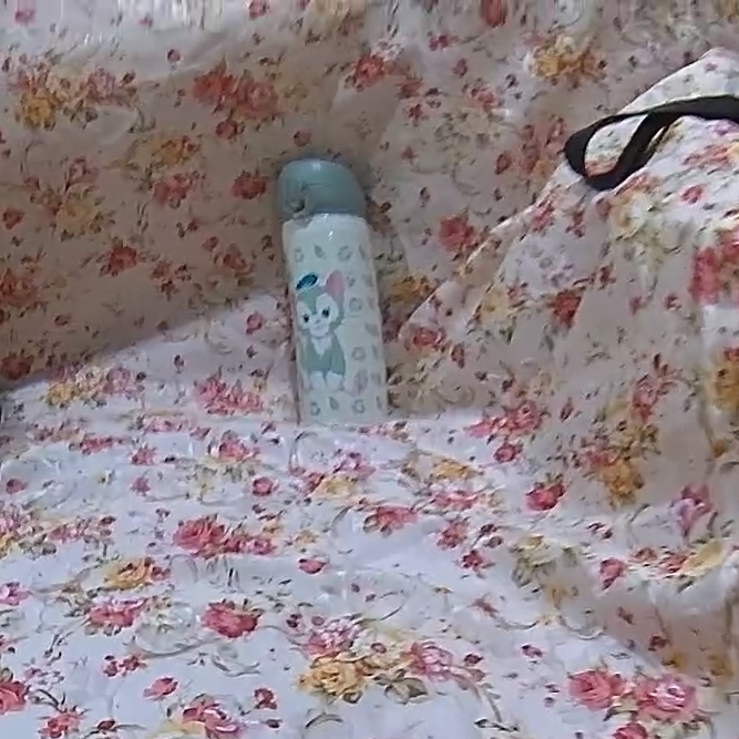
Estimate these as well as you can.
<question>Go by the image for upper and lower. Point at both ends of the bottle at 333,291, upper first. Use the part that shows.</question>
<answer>310,157 and 349,427</answer>
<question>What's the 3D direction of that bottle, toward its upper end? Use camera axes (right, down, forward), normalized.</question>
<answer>(-0.07, -1.00, -0.01)</answer>
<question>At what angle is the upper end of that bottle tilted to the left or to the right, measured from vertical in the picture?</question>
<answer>8 deg left</answer>
